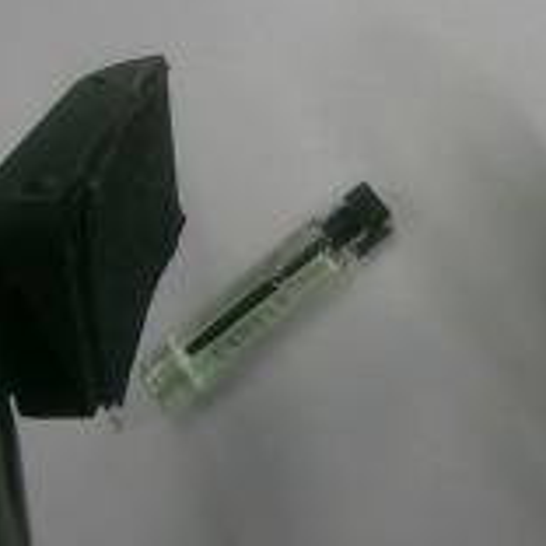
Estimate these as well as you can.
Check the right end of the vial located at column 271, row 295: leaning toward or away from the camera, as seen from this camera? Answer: Toward
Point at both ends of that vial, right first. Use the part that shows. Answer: column 380, row 201 and column 153, row 396
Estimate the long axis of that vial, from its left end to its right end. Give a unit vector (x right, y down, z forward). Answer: (0.75, -0.64, -0.18)
